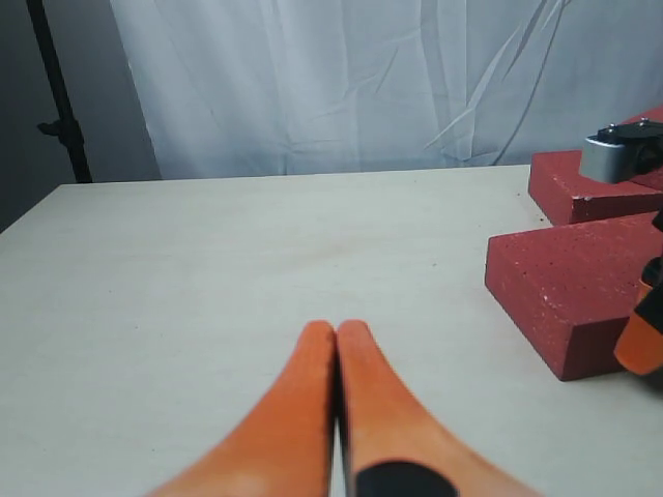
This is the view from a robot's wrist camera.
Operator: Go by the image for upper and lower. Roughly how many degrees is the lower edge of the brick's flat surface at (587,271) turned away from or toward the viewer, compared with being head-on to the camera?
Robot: 60° toward
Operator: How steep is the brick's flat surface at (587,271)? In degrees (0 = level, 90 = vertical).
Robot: 4°
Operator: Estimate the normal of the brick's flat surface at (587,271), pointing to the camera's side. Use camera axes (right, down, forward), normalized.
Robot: (-0.09, -0.88, -0.47)
